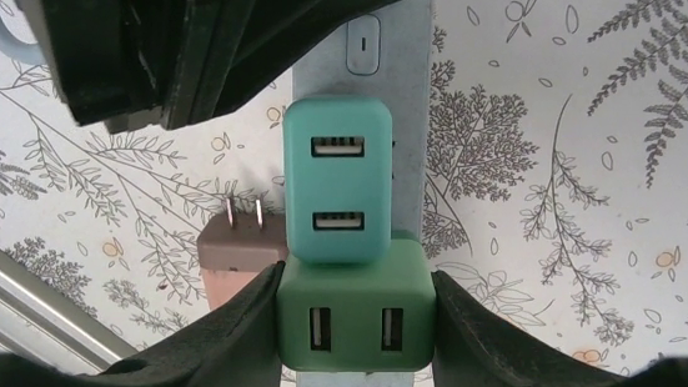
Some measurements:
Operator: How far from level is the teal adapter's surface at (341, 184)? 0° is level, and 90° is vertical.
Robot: 11°
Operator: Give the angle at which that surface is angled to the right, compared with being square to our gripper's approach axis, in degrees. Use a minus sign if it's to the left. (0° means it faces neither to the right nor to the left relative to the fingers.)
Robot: 4
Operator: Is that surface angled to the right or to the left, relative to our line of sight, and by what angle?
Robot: to the right by 1°
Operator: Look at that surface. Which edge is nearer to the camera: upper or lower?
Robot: the upper edge
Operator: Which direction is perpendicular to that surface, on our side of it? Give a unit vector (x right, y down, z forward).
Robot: [0.02, 0.29, -0.96]
